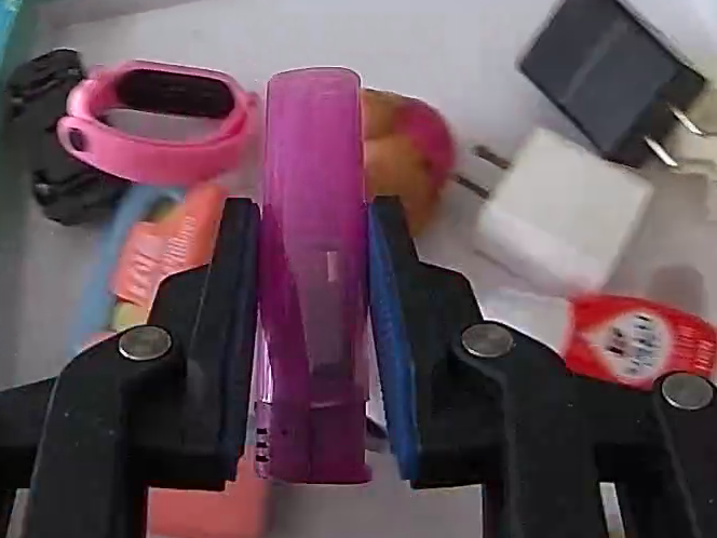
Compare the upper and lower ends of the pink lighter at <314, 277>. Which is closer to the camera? the lower end
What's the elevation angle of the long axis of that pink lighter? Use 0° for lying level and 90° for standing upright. 7 deg
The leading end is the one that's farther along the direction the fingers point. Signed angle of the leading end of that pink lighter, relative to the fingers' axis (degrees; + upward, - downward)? 45
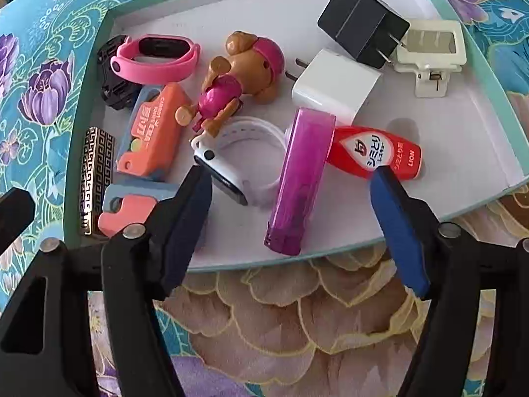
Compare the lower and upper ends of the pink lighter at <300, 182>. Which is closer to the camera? the upper end
